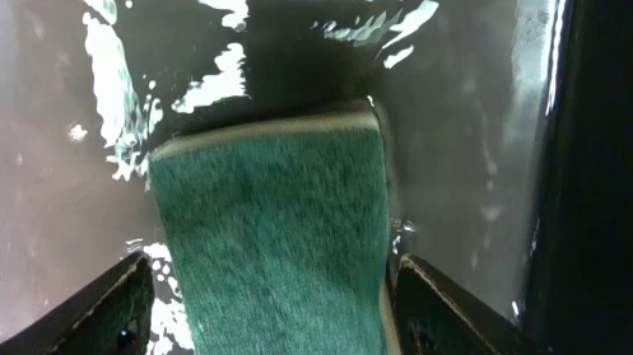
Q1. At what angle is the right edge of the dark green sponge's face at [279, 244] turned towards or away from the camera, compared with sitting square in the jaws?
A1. 4 degrees towards the camera

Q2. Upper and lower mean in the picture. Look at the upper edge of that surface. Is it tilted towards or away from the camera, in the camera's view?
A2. towards the camera

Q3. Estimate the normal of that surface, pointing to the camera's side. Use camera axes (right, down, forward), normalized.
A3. (0.02, 0.32, -0.95)

